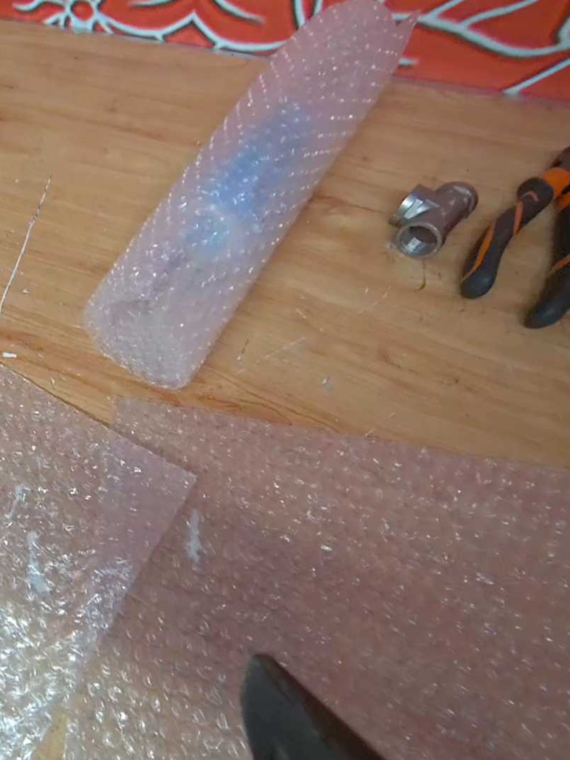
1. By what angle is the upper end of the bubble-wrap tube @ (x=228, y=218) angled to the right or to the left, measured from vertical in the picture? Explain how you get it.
Ends: upper (x=376, y=1); lower (x=125, y=368)
Result: 34° right
